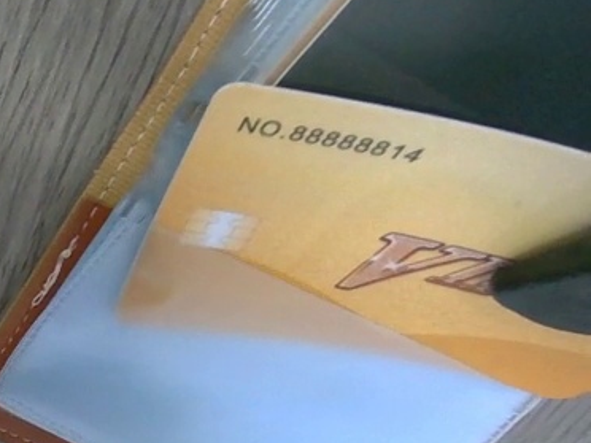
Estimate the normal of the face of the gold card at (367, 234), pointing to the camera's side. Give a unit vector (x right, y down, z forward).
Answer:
(0.10, 0.66, -0.74)
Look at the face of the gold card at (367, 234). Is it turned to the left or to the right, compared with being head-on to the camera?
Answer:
Right
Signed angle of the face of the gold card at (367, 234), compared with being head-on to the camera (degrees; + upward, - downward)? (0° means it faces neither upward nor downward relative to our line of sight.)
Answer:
-43
